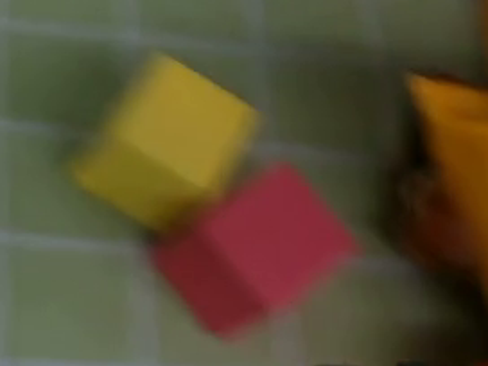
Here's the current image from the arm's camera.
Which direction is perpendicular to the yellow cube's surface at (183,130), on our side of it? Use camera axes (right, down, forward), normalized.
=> [0.44, -0.39, -0.81]
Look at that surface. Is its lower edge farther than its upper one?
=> No
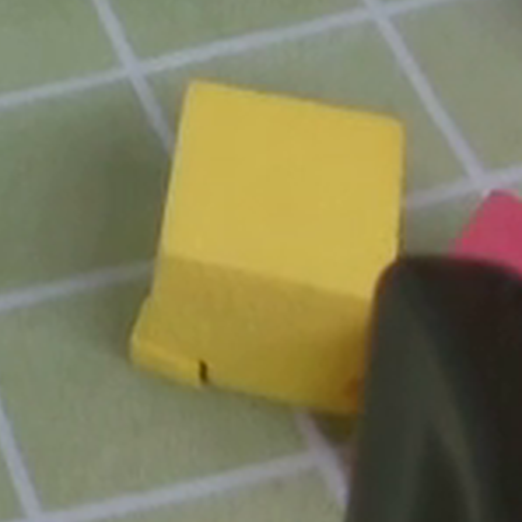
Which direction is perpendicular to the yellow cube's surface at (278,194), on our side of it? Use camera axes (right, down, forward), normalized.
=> [0.14, -0.51, -0.85]
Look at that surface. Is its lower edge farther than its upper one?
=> No
